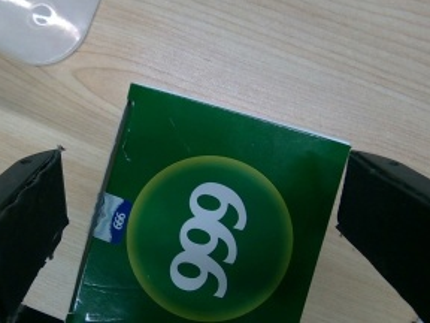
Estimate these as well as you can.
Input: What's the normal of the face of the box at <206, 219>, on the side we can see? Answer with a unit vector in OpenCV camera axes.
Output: x=0.13, y=0.08, z=-0.99
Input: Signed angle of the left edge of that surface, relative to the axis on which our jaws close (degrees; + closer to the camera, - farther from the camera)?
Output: 0
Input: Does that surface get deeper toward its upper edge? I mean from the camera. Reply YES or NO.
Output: NO
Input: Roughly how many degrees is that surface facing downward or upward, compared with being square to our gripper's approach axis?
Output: upward by 15 deg
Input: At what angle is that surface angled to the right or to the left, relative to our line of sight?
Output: to the right by 6 deg
